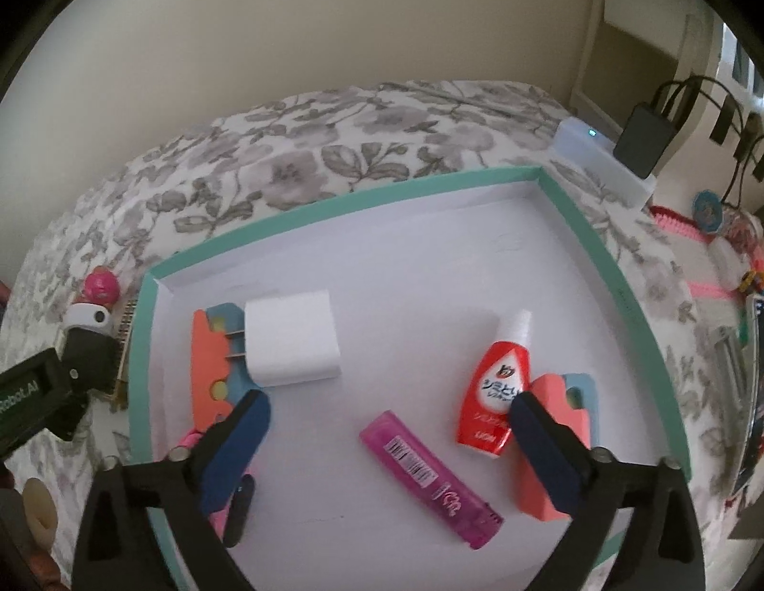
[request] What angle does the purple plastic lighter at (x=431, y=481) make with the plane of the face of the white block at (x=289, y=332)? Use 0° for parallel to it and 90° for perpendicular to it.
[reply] 7 deg
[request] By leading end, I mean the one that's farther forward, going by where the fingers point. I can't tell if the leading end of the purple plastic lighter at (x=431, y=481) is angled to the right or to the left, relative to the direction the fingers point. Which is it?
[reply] Left
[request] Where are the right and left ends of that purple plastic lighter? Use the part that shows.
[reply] (x=492, y=537) and (x=374, y=420)
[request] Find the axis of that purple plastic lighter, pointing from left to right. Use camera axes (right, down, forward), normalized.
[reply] x=0.65, y=0.64, z=-0.42
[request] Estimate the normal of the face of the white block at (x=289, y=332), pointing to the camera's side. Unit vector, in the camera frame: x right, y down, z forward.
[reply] x=0.12, y=-0.49, z=-0.86
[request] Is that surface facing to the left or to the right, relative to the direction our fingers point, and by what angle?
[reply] Right by 10 deg
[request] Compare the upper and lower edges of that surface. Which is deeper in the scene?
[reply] Upper
